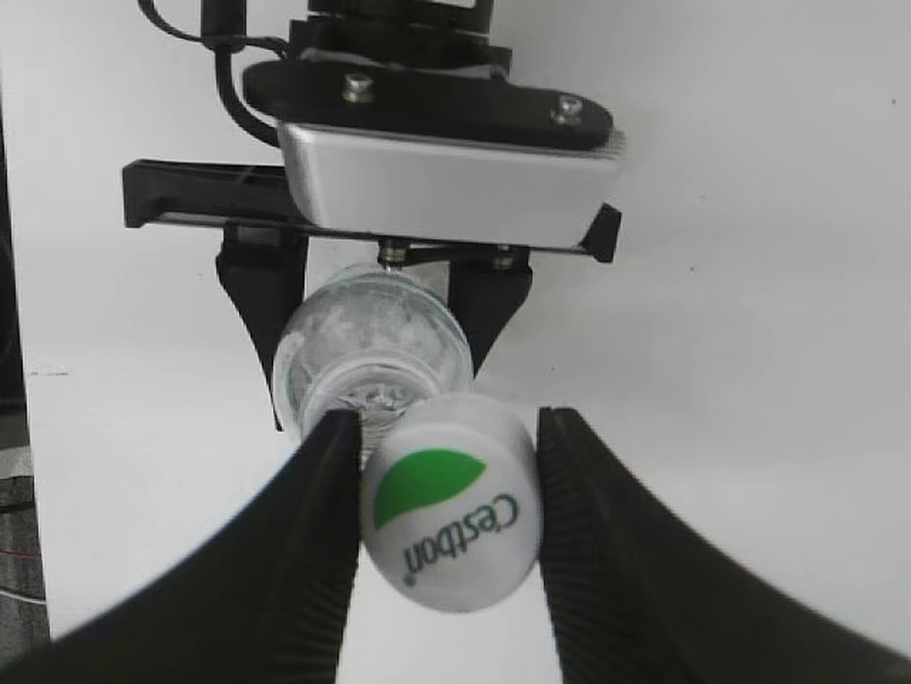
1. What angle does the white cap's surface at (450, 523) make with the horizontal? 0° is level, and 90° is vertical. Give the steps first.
Normal (right, down, forward): [-0.13, 0.08, -0.99]
Up: [0.03, 0.18, -0.98]
Result: 11°.
